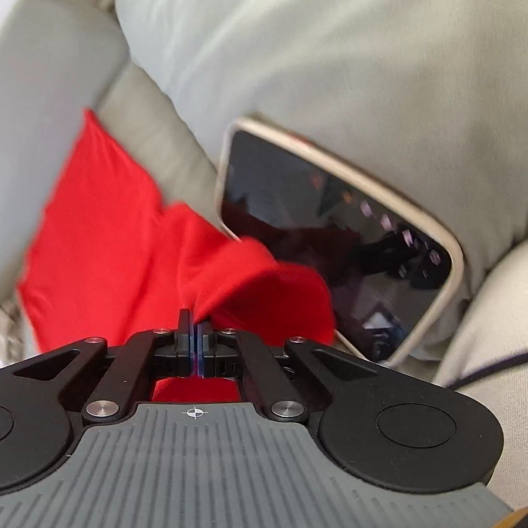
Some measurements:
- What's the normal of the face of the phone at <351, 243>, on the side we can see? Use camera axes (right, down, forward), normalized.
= (-0.74, 0.23, -0.64)
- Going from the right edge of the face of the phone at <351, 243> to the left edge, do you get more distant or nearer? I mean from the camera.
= More distant
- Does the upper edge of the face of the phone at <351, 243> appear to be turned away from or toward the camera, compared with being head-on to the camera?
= Toward
